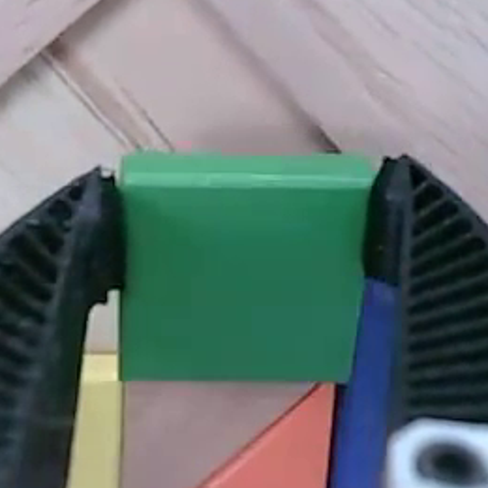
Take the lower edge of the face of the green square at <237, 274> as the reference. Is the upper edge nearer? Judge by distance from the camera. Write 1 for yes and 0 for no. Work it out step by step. Normal (right, down, forward): (0.10, 0.54, -0.83)
Result: 1
